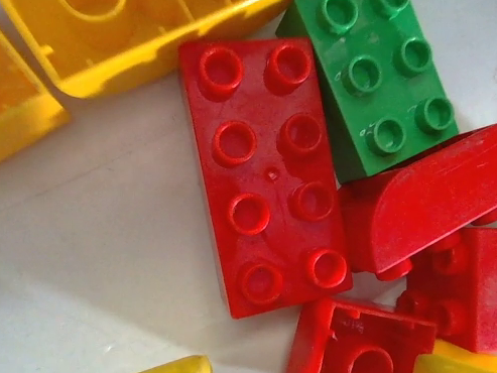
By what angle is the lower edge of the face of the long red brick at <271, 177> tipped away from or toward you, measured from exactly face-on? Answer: toward me by 7°
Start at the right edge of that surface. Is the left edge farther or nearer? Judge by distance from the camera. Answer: nearer
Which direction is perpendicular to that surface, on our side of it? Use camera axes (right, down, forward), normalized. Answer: [0.13, -0.10, -0.99]
